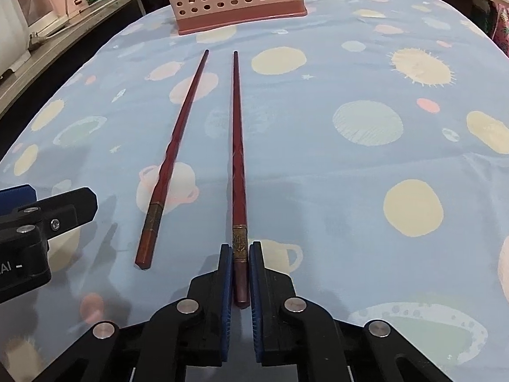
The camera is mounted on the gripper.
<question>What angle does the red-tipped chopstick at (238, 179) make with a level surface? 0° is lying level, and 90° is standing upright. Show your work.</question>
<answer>Ends: upper (235, 51); lower (242, 308)
Axis, lower to upper (right, down, forward): x=-0.06, y=-0.79, z=0.61
Up: x=-0.17, y=-0.57, z=-0.80
Result: 2°</answer>
